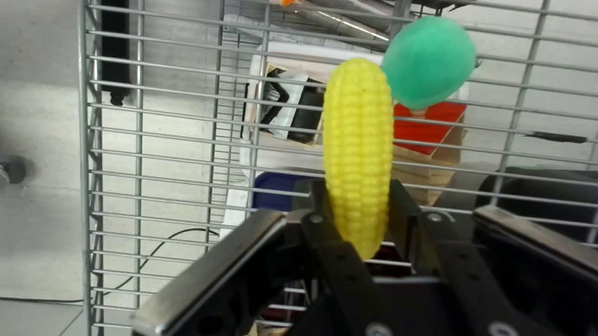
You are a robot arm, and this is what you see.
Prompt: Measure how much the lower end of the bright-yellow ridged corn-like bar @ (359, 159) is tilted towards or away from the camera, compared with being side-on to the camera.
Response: Away by 7°

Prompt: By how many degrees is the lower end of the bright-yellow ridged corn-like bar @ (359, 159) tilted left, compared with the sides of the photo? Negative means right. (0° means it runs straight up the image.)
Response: -1

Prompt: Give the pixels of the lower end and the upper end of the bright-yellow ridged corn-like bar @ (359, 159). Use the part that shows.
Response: (360, 259) and (358, 58)

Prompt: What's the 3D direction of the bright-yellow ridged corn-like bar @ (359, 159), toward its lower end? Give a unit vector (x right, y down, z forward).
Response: [0.04, 0.99, 0.13]

